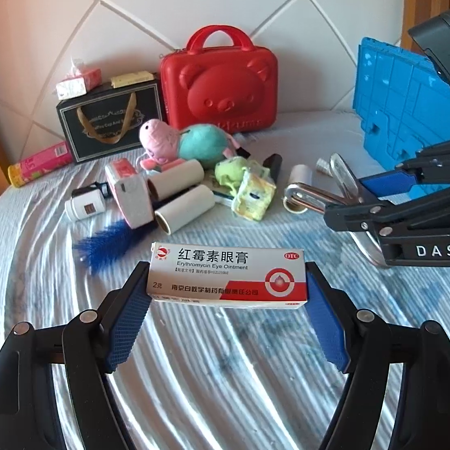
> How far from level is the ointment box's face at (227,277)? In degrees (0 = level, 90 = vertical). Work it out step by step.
Normal (right, down, forward): (-0.03, -0.43, -0.90)
Up: (-0.03, -0.68, -0.73)
Result: 17°
